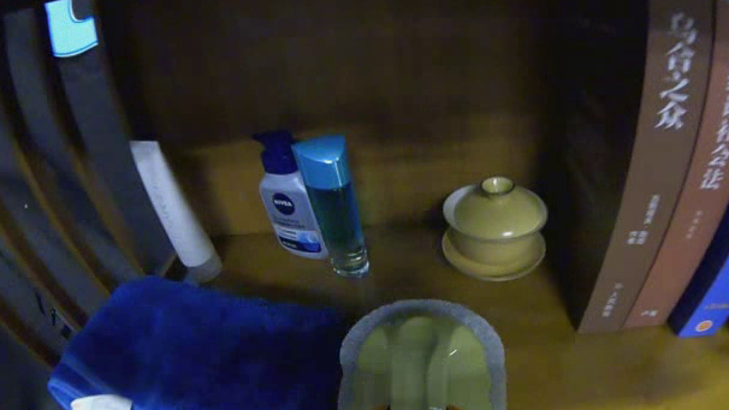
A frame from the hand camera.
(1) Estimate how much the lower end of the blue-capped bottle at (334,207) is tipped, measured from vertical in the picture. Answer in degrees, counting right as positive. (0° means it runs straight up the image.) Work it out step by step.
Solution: Ends: lower (353,277); upper (317,136)
Result: 14
